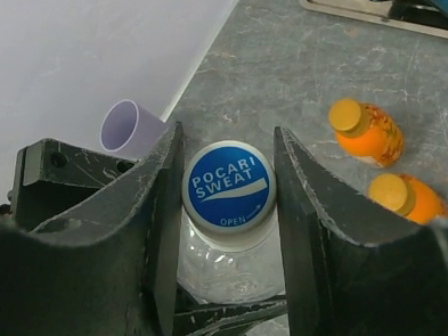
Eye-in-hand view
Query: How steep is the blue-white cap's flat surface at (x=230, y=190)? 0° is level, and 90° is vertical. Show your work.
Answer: Normal (right, down, forward): x=-0.03, y=-0.24, z=-0.97
Up: x=-0.60, y=-0.26, z=-0.76
Result: 35 degrees
